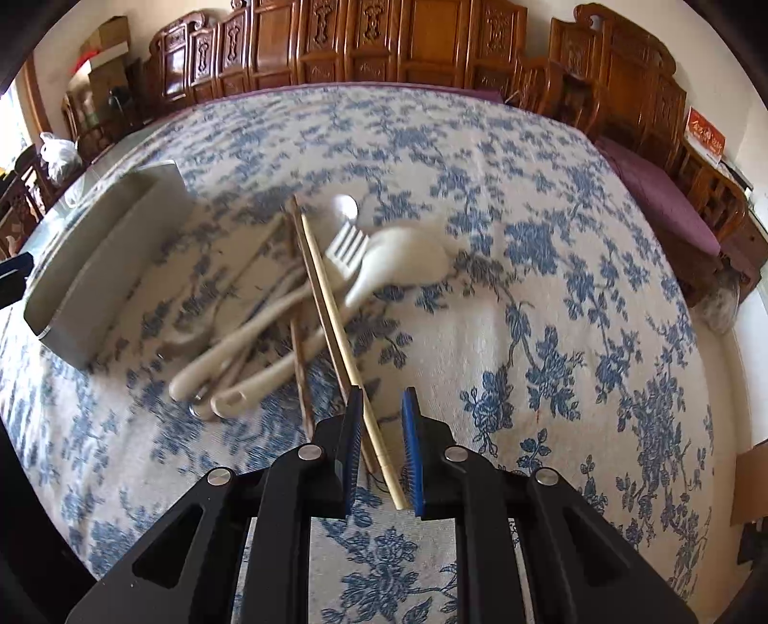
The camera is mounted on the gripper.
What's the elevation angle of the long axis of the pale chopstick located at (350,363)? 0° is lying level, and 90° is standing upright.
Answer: 3 degrees
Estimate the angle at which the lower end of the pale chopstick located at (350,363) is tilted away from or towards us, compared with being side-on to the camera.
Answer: 29 degrees towards us
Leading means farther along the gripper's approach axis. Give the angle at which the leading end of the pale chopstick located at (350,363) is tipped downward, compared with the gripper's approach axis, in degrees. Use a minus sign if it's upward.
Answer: -47
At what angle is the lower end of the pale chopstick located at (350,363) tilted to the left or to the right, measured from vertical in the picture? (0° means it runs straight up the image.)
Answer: 19 degrees to the right
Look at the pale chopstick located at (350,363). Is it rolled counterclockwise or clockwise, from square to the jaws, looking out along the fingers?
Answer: counterclockwise
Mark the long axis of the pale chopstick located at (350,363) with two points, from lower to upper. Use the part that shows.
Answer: (403,509) and (304,214)
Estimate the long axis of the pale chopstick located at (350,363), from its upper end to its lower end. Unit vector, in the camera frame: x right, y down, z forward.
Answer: [0.34, 0.81, -0.47]
